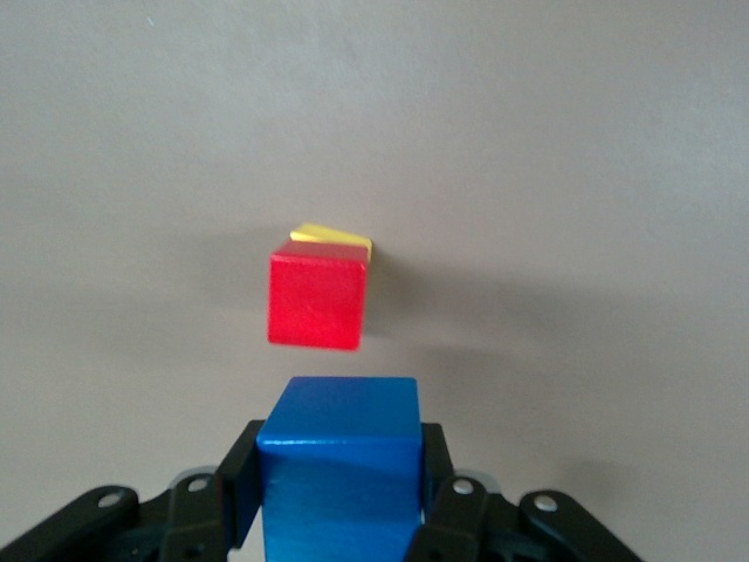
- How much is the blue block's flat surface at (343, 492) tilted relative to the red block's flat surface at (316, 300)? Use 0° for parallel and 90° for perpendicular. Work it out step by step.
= Normal (right, down, forward): [-0.01, 0.11, -0.99]
Other normal: [-0.01, 0.26, -0.97]
Result: 9°
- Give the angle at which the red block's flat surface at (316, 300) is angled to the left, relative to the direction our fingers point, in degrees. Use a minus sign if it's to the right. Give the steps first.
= Normal (right, down, forward): [-0.01, 0.26, -0.97]
Fingers: [0.00, -0.11, 0.99]
Result: 1
